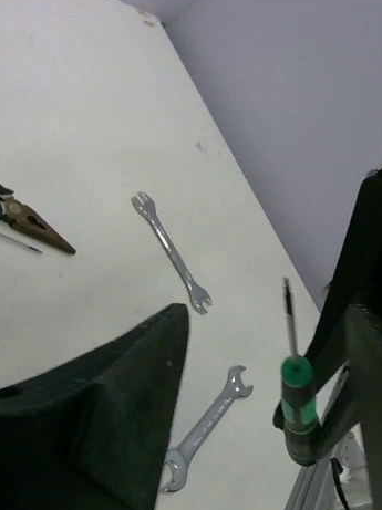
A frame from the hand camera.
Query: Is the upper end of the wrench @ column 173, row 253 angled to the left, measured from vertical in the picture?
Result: yes
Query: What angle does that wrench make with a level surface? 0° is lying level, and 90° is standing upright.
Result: 0 deg
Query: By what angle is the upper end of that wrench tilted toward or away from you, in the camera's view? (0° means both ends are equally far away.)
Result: away from me by 1 deg
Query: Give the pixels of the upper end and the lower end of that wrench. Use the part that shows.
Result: column 137, row 193 and column 208, row 311
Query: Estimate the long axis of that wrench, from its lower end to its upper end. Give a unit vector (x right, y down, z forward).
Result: x=-0.50, y=-0.86, z=0.00
